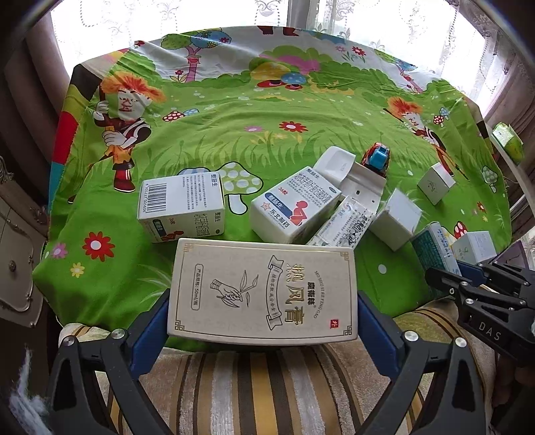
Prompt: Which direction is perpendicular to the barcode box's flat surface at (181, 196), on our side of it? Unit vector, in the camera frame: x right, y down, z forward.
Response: (0.21, -0.51, -0.83)

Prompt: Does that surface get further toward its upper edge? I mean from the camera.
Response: yes

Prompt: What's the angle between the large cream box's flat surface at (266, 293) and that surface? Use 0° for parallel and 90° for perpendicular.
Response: 8°

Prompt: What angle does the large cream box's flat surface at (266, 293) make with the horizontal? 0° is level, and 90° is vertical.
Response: 6°

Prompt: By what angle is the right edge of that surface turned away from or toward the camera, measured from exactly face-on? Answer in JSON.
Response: {"direction": "away", "degrees": 5}

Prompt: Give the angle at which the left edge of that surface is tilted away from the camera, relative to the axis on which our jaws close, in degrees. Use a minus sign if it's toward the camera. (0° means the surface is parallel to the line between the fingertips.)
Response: -4

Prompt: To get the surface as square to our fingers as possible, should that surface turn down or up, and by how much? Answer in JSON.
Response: {"turn": "down", "degrees": 39}

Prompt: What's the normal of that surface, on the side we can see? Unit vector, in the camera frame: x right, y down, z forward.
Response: (0.10, -0.45, -0.89)

